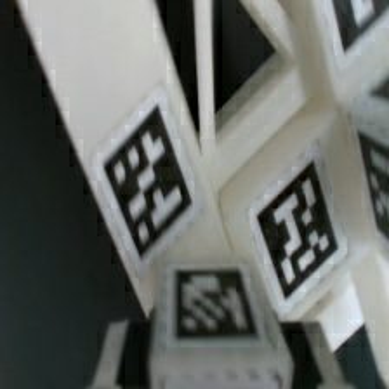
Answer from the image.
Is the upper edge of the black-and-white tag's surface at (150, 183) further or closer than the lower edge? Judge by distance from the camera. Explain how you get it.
Normal (right, down, forward): [0.04, 0.30, -0.95]
Result: closer
